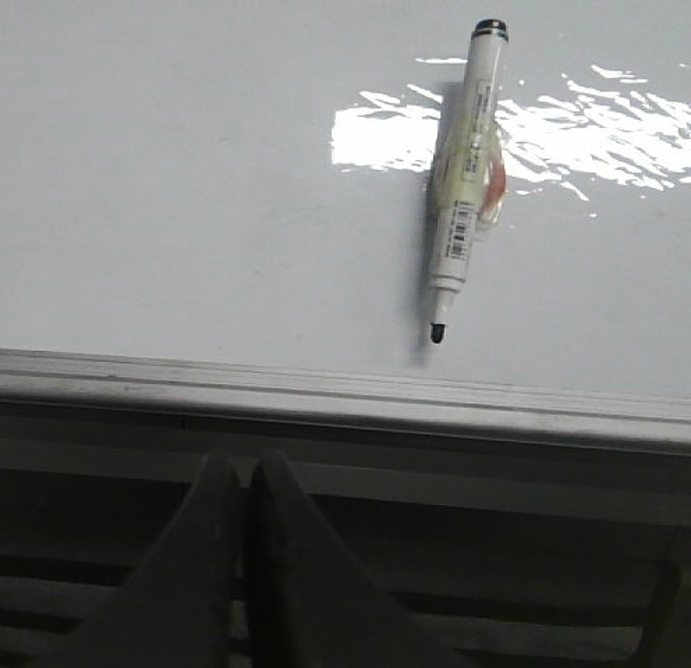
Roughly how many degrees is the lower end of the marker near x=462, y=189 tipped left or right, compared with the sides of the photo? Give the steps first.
Ends: lower x=437, y=343; upper x=491, y=19
Result: 9 deg left.
